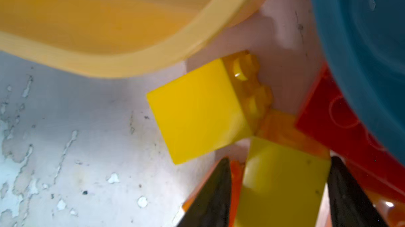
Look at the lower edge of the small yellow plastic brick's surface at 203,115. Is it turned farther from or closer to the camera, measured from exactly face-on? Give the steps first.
Normal (right, down, forward): x=-0.45, y=0.34, z=-0.83
Result: Farther.
